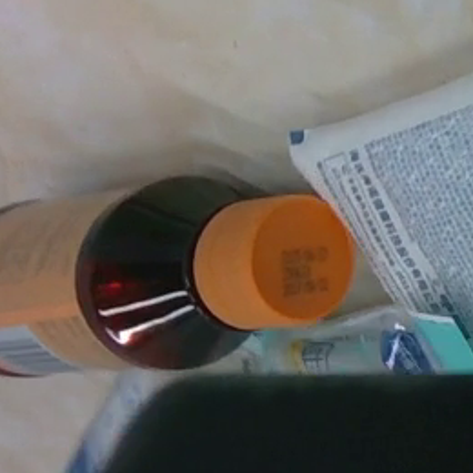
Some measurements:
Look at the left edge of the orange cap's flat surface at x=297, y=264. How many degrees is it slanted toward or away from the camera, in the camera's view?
39° toward
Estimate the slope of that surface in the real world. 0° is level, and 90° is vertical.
88°
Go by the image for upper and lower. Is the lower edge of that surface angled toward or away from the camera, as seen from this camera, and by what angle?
3° toward
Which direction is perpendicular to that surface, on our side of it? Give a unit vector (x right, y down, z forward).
x=0.58, y=-0.06, z=-0.82
